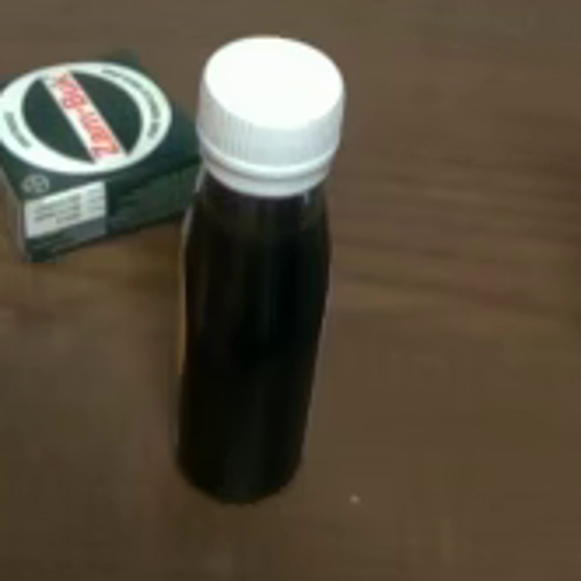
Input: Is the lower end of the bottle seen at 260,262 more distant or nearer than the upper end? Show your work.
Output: Ends: lower 242,503; upper 276,39
Axis, upper to lower (right, down, forward): [-0.08, 0.78, 0.62]
Result: more distant
